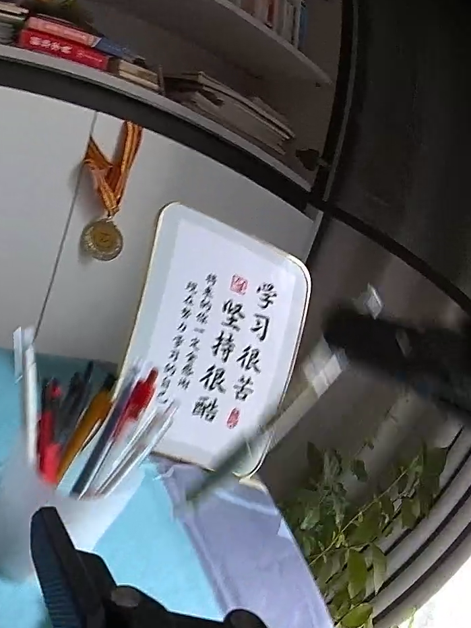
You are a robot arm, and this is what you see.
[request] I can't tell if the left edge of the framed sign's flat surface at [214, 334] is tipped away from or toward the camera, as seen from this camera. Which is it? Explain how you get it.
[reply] Normal (right, down, forward): [0.50, -0.02, -0.87]
Result: toward
